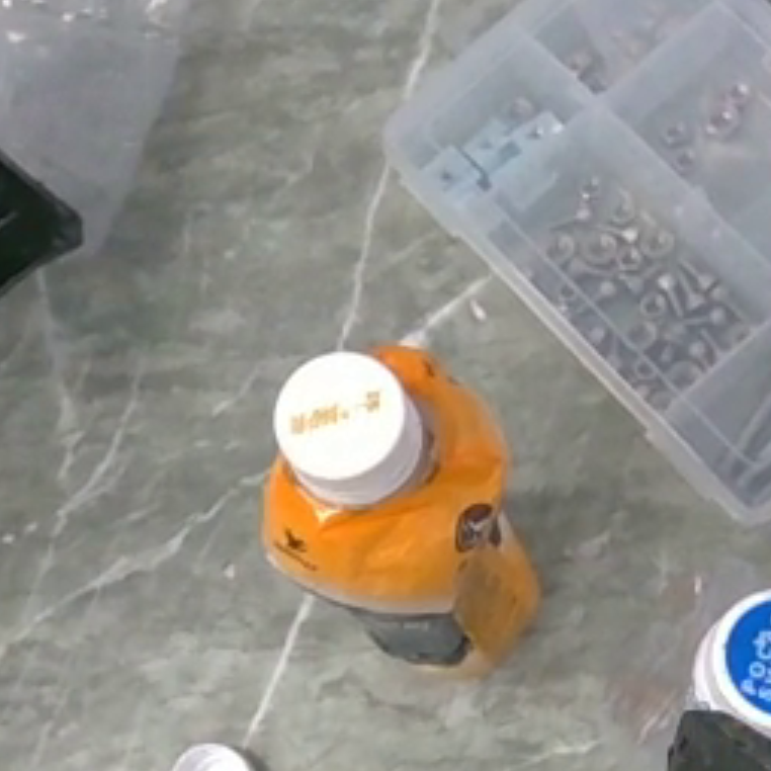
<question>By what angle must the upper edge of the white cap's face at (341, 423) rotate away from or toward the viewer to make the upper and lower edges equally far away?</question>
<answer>turn it 17° toward the viewer</answer>
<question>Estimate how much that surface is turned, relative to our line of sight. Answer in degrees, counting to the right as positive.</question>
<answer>-11</answer>
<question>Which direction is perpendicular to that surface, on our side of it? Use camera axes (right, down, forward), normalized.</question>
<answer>(-0.15, -0.32, -0.93)</answer>
